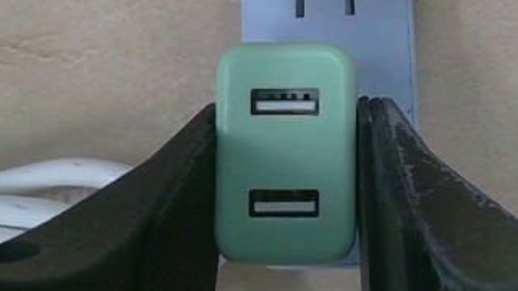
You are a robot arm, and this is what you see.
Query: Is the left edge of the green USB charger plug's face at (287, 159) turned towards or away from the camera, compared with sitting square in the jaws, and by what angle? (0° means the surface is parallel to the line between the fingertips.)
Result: 4° away from the camera
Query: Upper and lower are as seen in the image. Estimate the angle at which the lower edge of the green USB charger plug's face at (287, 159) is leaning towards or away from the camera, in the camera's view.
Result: 3° away from the camera
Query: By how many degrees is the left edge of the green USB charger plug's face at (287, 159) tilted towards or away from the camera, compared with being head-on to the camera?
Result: 8° away from the camera
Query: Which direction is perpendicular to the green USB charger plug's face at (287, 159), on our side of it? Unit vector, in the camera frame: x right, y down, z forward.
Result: x=-0.18, y=0.04, z=-0.98
